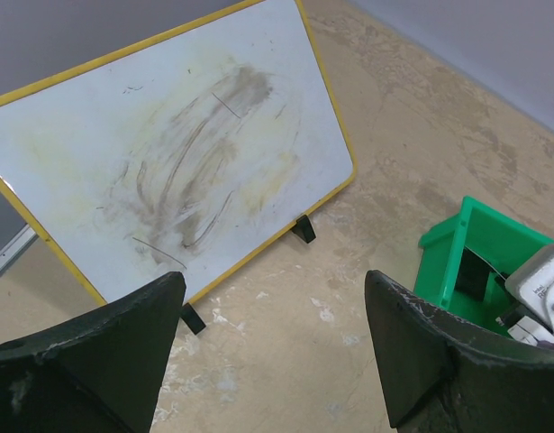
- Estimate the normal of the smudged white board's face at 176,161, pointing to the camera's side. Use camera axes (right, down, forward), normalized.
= x=0.53, y=0.16, z=-0.83
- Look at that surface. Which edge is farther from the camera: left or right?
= right
